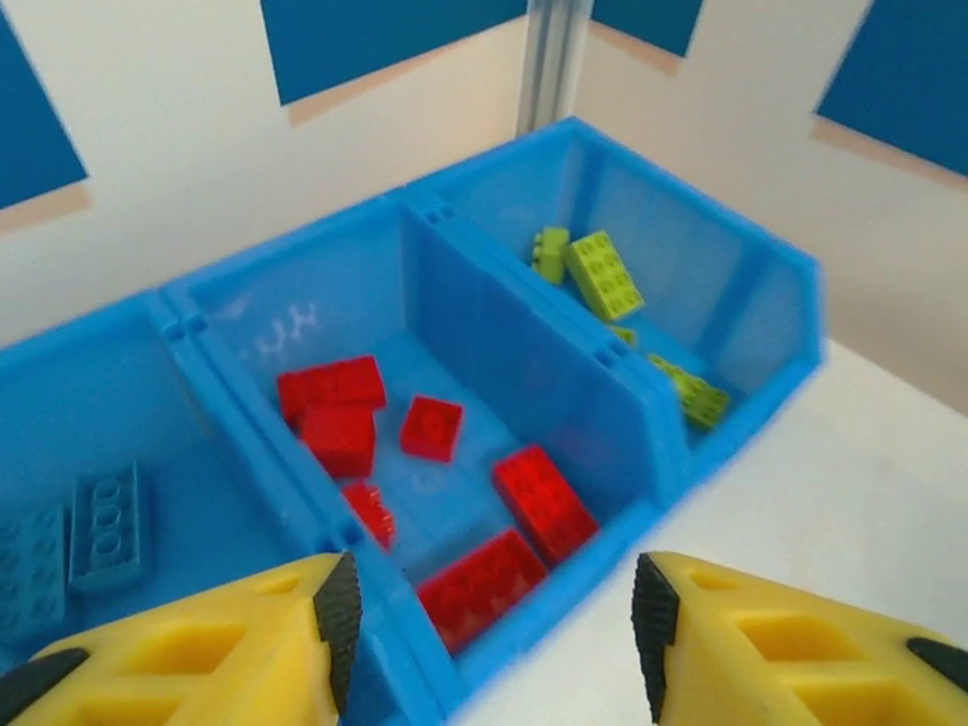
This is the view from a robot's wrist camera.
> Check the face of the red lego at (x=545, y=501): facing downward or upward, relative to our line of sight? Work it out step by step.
Normal (right, down, forward): x=0.06, y=-0.60, z=-0.80
Result: Upward
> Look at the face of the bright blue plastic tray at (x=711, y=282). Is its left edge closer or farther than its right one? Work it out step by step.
Normal (right, down, forward): x=-0.75, y=0.44, z=-0.50
Result: Farther
